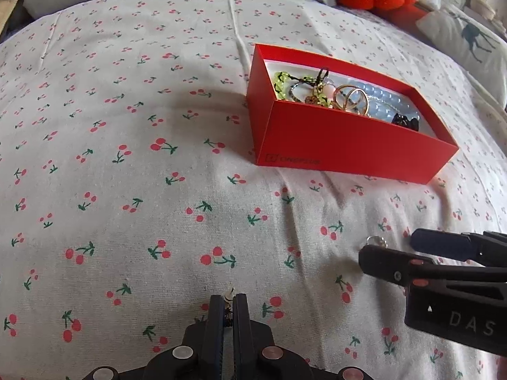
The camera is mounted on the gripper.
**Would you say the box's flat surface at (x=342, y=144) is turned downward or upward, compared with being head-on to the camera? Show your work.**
Normal (right, down, forward): x=0.09, y=0.79, z=-0.61
Result: downward

